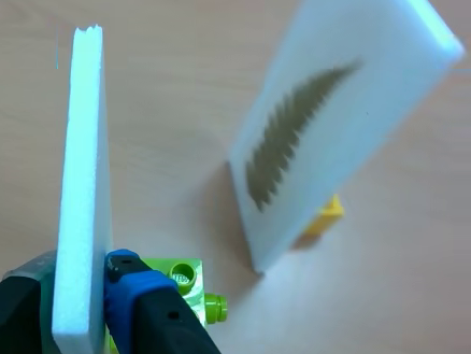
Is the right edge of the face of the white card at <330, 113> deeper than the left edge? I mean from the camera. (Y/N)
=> N
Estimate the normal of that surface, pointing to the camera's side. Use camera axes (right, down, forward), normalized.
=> (-0.92, 0.00, -0.40)
